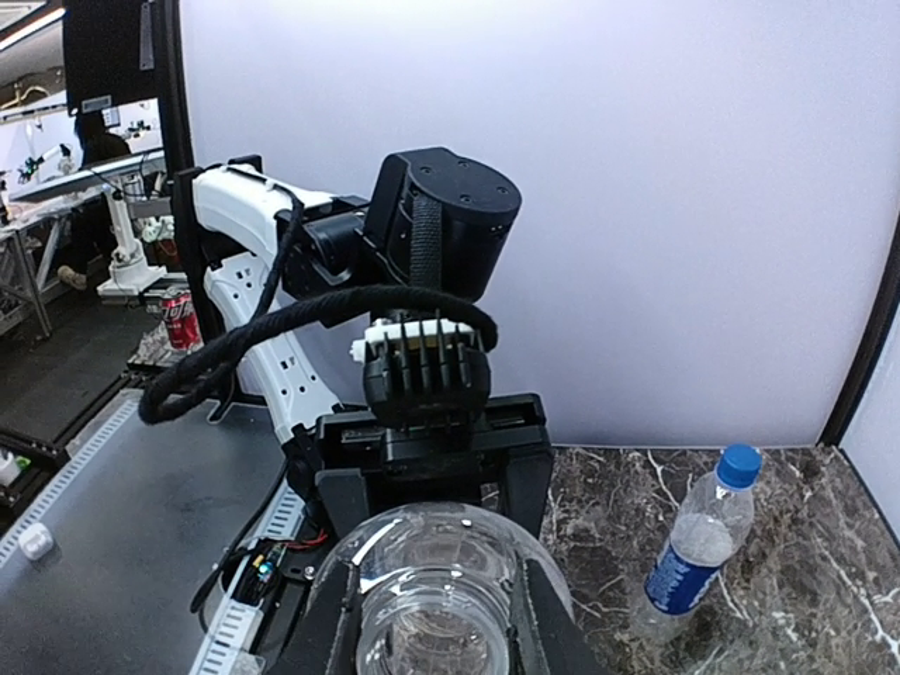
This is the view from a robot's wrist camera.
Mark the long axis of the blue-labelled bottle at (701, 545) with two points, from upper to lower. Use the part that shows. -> (746, 445) and (647, 640)
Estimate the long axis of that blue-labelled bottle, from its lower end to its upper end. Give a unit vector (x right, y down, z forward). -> [0.04, -0.92, -0.40]
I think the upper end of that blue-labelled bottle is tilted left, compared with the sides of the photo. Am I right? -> No.
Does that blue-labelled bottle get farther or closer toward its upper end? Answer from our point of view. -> Closer.
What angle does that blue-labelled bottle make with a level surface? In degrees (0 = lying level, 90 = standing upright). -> 83°.
